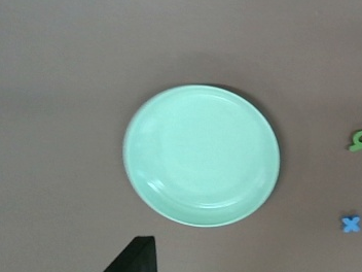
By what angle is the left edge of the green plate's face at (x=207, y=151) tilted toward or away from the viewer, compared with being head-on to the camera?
11 deg away
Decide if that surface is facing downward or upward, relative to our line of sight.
down
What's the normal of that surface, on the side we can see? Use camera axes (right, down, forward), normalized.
(-0.23, 0.34, -0.91)
